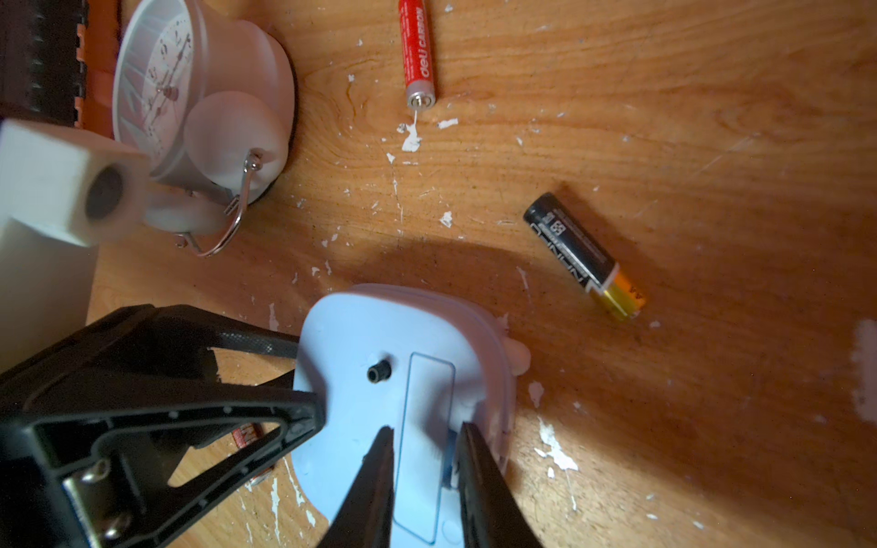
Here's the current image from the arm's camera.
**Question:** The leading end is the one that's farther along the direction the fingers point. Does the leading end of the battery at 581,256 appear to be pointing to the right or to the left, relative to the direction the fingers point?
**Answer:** to the left

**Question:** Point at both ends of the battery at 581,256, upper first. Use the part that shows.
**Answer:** 534,201 and 634,317

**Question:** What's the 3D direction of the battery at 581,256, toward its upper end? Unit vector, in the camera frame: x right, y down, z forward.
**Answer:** x=-0.56, y=-0.78, z=0.28

